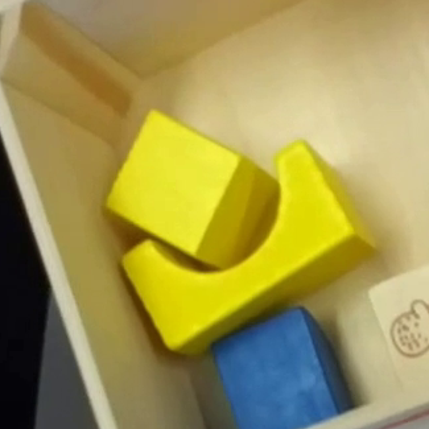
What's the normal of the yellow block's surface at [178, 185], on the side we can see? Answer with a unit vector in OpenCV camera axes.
[-0.39, -0.12, -0.91]
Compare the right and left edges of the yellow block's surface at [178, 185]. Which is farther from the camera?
The left edge.
